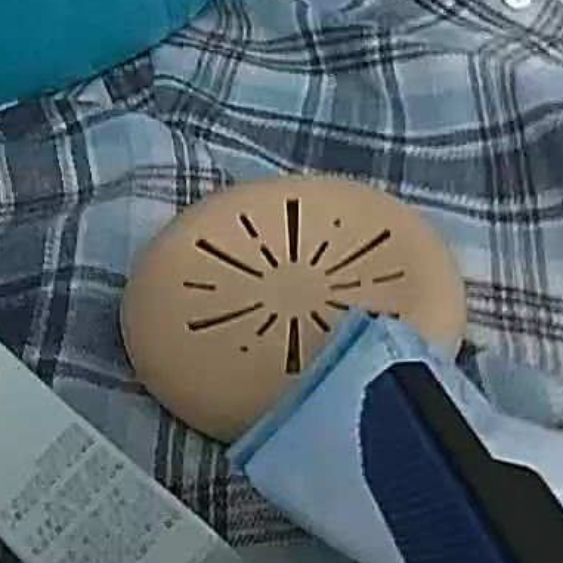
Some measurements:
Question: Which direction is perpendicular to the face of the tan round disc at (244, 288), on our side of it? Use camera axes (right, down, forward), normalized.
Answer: (-0.01, -0.65, -0.76)

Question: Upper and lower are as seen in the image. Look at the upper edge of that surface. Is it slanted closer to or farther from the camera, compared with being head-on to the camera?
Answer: farther

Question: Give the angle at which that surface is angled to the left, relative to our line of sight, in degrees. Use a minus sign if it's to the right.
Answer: 3

